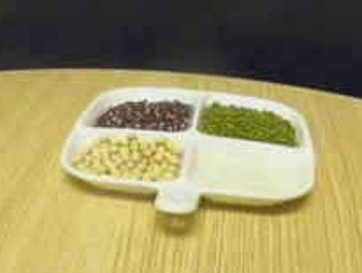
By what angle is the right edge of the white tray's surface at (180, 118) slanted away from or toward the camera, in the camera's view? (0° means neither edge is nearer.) 0 deg.
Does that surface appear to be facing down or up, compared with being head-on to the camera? Up.
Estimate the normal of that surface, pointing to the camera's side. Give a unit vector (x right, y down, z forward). (0.00, -0.89, -0.46)
